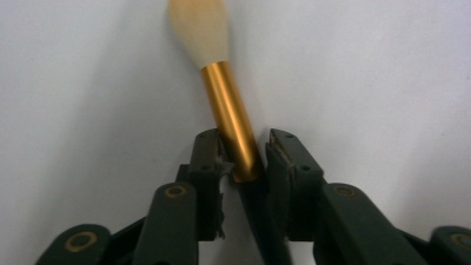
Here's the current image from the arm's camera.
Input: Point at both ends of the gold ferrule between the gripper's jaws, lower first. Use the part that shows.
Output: <252, 180> and <212, 63>
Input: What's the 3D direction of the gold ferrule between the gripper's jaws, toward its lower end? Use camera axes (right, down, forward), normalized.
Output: x=0.32, y=0.95, z=0.02
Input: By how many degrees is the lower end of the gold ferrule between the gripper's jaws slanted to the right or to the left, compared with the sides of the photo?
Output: 19° to the right
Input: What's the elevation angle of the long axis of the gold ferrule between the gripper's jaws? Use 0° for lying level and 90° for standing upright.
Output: 0°
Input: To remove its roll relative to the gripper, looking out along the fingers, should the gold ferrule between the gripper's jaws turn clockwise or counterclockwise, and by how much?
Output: turn it 20° clockwise
